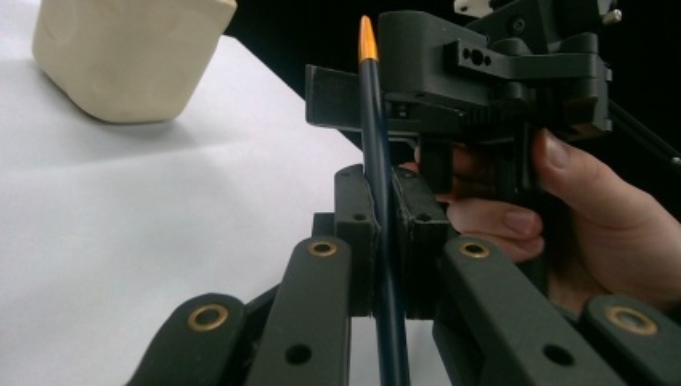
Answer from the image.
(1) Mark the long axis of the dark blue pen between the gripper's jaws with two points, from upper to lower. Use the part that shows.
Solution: (363, 15) and (398, 385)
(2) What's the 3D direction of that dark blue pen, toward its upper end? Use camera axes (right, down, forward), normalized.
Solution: x=-0.05, y=-0.93, z=0.36
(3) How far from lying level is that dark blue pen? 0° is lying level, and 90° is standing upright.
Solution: 27 deg
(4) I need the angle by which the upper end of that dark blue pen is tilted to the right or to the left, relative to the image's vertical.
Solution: left by 5 deg
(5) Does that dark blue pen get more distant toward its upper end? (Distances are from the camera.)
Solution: yes
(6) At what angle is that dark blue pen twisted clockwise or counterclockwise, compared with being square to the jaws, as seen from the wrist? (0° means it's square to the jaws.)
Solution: CCW by 3 deg
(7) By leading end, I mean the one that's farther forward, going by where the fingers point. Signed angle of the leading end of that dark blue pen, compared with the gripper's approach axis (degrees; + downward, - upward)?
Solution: -52
